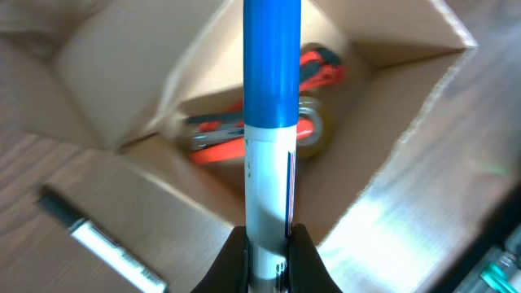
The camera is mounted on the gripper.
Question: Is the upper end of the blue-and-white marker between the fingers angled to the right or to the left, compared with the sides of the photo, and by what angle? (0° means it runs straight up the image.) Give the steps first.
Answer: Ends: upper (273, 0); lower (266, 292)
Result: to the right by 1 deg

